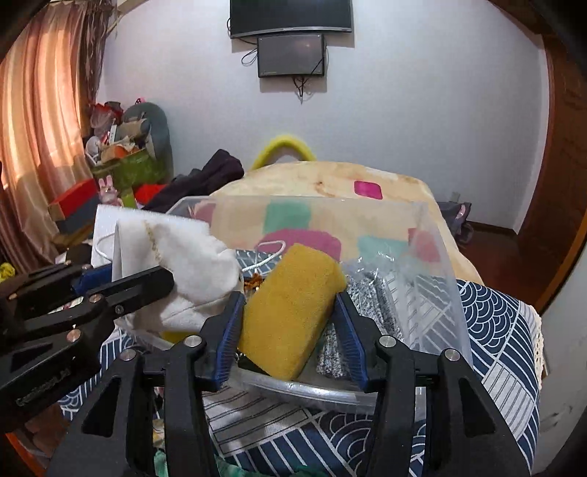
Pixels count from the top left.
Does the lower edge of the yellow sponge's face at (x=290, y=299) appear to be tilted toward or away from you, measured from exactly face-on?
Toward

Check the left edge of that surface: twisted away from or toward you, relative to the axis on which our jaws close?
Away

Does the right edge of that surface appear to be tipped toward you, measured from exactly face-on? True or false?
True

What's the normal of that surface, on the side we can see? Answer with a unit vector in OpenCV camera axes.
(-0.24, -0.63, -0.74)

